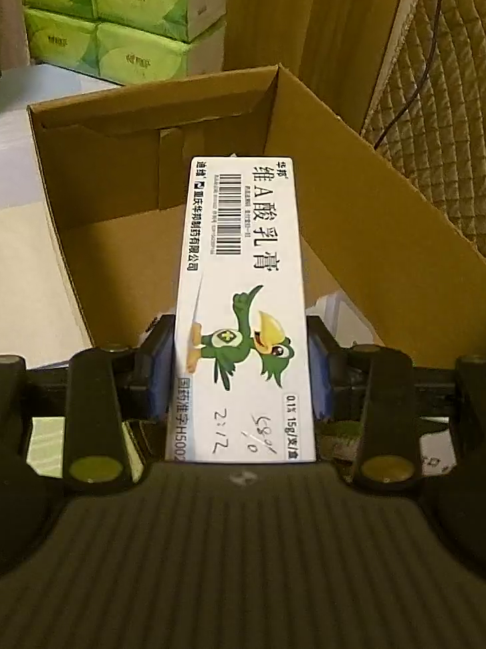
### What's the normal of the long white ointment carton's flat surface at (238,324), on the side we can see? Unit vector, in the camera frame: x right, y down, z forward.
[-0.01, -0.50, -0.86]

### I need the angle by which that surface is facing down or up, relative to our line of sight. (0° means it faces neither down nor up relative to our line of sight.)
30° up.

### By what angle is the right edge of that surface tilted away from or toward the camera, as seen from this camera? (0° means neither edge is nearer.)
1° toward.

